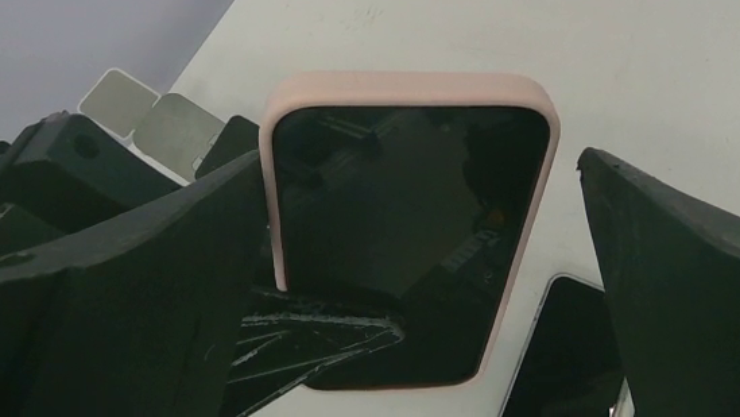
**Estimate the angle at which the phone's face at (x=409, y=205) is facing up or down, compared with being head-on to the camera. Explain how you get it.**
Normal (right, down, forward): [-0.01, 0.74, -0.67]
Result: Down by 48 degrees

